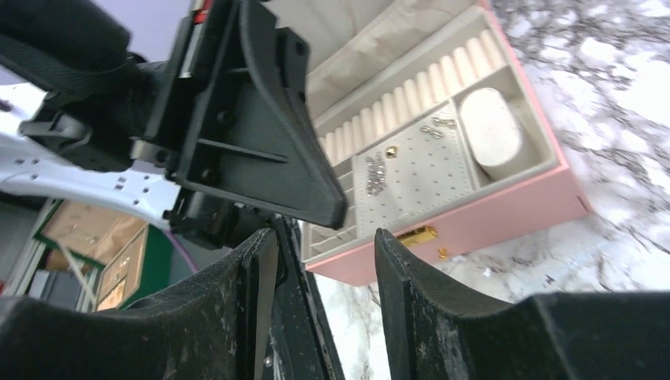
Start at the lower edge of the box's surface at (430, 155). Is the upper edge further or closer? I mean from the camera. further
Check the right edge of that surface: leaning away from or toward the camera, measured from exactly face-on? toward the camera
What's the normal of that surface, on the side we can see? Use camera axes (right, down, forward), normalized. (-0.67, -0.47, -0.58)
